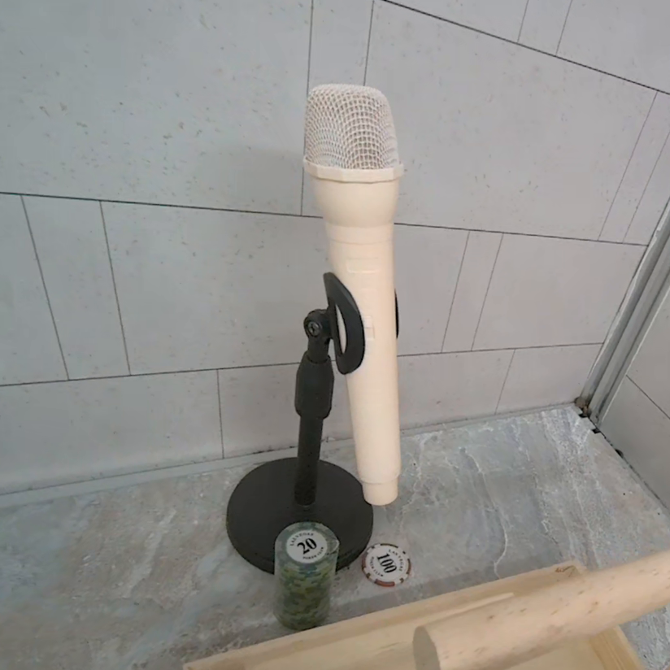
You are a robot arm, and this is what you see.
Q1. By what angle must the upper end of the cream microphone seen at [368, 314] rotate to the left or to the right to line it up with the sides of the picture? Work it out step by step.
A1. Ends: upper [345, 85]; lower [387, 504]
Result: Turn it right by 6°.

